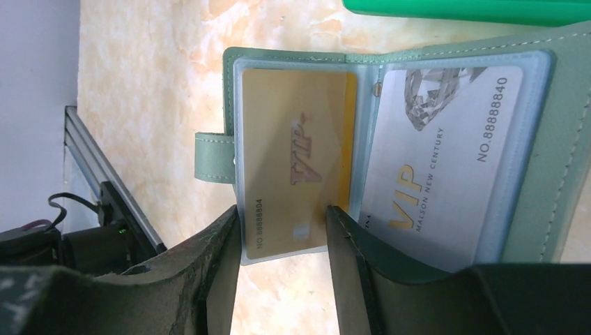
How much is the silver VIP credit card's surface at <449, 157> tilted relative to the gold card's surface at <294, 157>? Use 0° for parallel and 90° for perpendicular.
84°
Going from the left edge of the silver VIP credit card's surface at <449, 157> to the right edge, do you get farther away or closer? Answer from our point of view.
Closer
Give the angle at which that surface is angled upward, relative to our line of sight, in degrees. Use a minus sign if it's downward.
3
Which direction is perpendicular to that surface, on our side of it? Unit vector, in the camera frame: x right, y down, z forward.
x=-0.87, y=-0.02, z=-0.50
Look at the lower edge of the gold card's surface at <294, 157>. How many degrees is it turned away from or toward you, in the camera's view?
Away by 12°
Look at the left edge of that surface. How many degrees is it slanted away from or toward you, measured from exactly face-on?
Toward by 23°
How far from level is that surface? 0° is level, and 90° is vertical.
64°
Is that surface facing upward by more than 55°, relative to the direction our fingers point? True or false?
False
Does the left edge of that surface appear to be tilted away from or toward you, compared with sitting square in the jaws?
Toward
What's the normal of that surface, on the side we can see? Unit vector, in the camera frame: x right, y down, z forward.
x=0.39, y=0.22, z=-0.89
